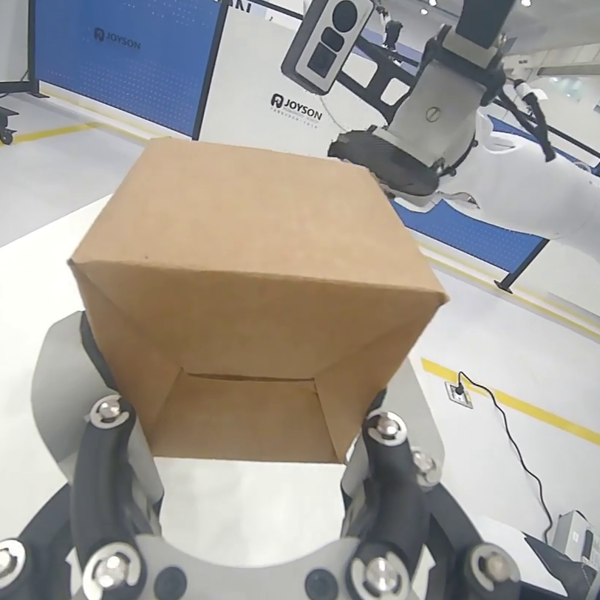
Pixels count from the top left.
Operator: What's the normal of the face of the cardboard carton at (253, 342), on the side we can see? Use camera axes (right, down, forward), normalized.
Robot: x=0.07, y=0.65, z=-0.76
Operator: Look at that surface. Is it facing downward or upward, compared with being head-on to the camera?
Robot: downward
